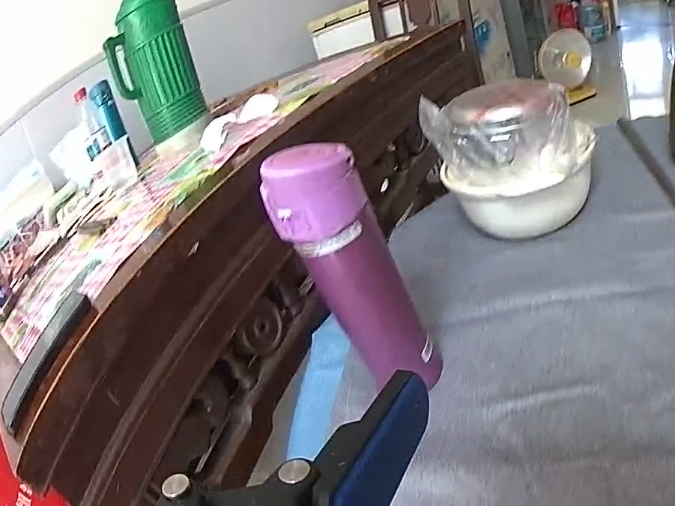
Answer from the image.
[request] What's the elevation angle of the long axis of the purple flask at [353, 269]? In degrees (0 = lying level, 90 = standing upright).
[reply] 88°
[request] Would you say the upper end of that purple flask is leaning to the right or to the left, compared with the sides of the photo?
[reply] to the left
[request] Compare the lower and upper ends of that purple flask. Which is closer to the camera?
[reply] the upper end
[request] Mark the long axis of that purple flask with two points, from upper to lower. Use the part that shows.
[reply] [294, 142] and [424, 391]
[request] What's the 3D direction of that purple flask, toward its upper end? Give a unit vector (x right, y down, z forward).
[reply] (-0.42, -0.77, -0.48)
